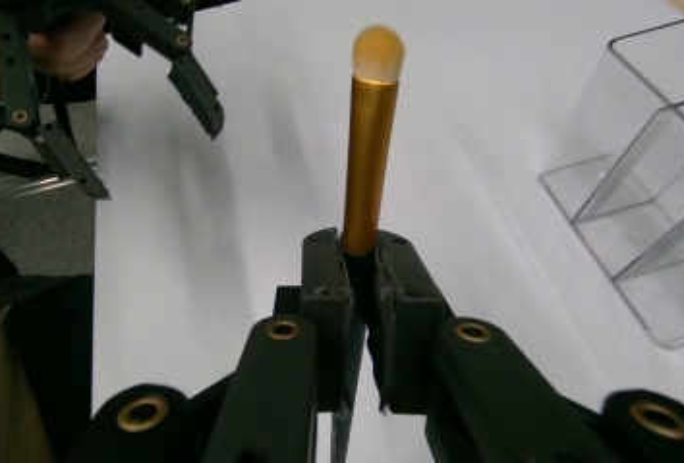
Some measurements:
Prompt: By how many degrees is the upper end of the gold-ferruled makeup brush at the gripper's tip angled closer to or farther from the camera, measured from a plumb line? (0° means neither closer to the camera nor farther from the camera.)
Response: Farther from the camera by 28°.

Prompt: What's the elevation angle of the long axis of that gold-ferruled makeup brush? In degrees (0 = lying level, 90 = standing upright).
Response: 62°.

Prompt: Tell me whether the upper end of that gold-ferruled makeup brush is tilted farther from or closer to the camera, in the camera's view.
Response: Closer to the camera.

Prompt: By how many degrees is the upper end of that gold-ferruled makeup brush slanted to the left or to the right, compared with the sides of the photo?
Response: To the right by 6°.

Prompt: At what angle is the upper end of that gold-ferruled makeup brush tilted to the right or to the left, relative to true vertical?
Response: To the right by 7°.

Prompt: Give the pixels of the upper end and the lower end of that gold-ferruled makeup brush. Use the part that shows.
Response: (x=383, y=26) and (x=357, y=255)

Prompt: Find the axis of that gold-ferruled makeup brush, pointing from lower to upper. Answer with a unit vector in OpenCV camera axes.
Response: (0.07, -0.85, -0.53)

